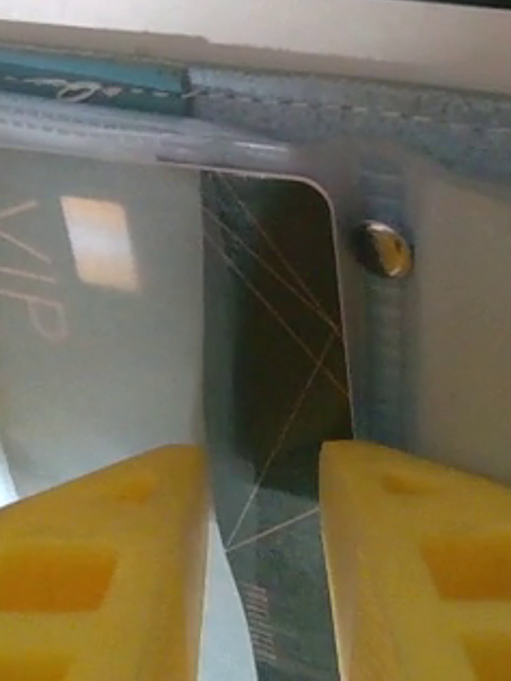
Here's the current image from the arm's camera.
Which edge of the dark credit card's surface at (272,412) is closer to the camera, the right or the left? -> Right.
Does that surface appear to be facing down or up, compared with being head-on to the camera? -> Down.
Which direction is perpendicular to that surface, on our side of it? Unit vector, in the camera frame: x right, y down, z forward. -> (-0.48, 0.52, -0.71)
